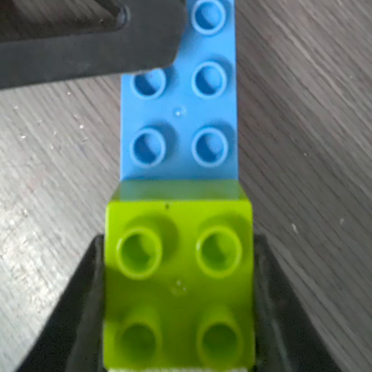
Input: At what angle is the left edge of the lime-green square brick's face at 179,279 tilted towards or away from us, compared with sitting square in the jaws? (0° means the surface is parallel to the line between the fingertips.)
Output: away from us by 3 degrees
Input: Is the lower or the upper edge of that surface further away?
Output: the lower edge
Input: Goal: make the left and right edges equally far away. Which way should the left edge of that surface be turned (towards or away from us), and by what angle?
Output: turn it towards us by 5 degrees
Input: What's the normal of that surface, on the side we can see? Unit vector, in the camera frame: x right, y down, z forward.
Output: [-0.07, 0.14, -0.99]
